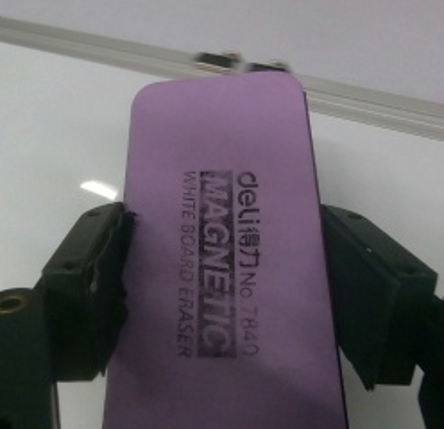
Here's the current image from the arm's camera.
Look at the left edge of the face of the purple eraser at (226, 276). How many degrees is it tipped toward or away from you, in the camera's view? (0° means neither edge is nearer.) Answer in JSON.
{"direction": "away", "degrees": 3}
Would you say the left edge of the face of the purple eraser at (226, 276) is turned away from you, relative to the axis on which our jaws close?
yes
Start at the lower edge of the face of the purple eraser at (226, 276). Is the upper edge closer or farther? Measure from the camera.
farther
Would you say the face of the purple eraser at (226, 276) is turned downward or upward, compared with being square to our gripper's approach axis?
up
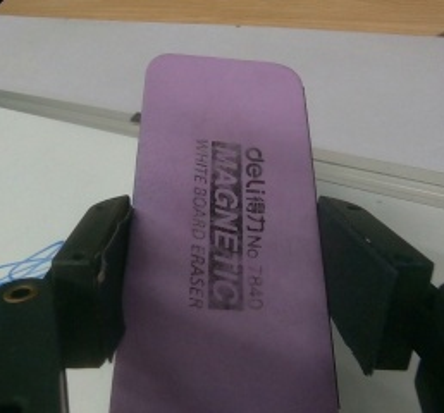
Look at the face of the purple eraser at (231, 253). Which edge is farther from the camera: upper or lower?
upper
